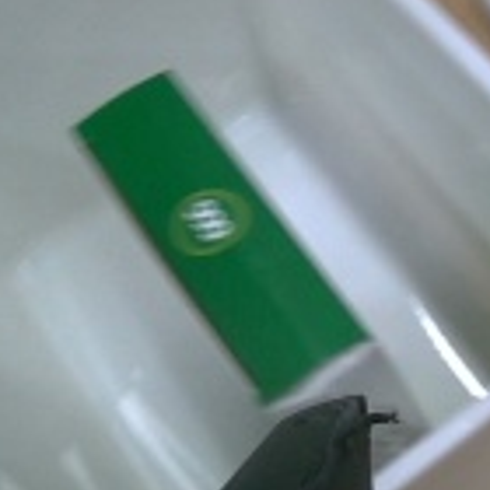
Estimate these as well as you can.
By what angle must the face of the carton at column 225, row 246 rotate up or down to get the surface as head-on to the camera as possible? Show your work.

Normal (right, down, forward): (-0.36, -0.49, -0.79)
Result: turn it 32 deg down

